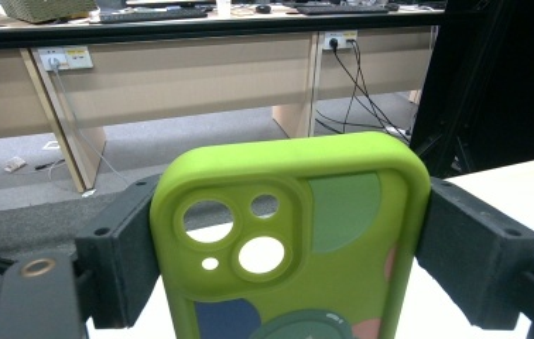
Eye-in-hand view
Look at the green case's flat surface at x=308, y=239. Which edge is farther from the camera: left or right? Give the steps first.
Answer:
Normal (right, down, forward): x=0.12, y=0.32, z=-0.94
Result: the right edge
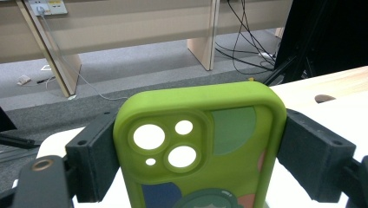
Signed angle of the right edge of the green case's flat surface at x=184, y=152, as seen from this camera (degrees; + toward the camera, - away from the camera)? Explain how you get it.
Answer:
Normal (right, down, forward): x=0.13, y=0.42, z=-0.90
Result: -10
